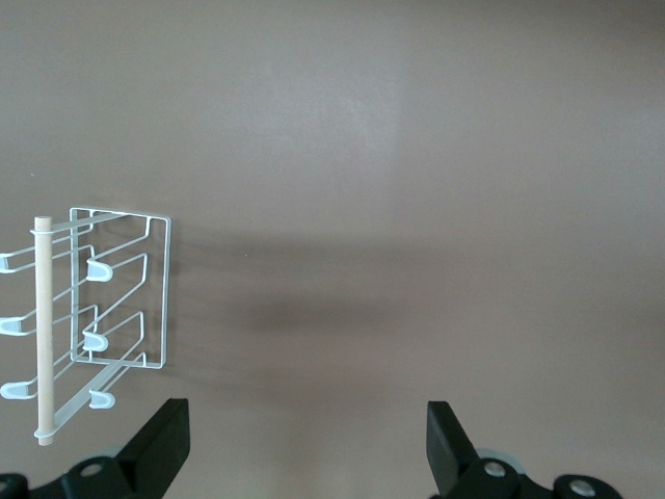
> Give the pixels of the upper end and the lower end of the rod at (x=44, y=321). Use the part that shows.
(x=42, y=216) and (x=46, y=433)
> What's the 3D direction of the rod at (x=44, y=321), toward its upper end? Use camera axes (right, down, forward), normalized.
[0.15, -0.96, -0.23]
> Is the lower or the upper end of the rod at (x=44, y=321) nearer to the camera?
Upper.
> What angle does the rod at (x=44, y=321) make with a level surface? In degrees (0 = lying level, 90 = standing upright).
2 deg.
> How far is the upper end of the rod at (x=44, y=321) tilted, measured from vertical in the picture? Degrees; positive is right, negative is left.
-1
